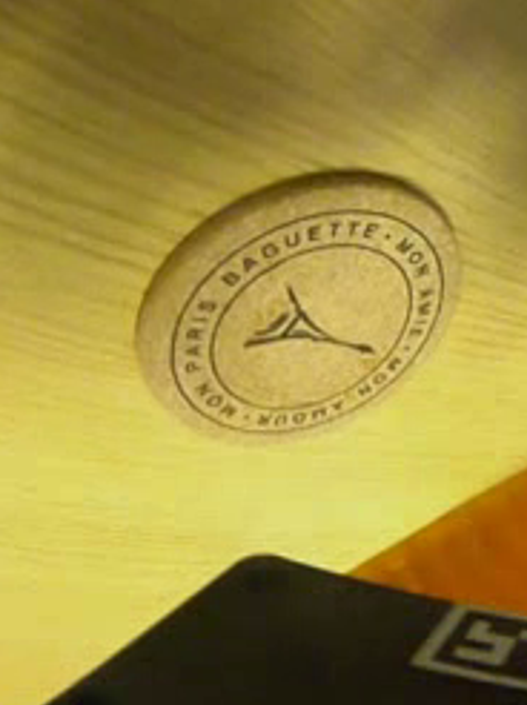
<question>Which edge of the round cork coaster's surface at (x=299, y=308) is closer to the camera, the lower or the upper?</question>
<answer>Upper</answer>
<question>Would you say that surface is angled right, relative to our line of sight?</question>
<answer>Yep</answer>
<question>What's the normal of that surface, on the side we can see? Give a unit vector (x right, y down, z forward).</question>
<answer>(0.47, 0.59, -0.66)</answer>
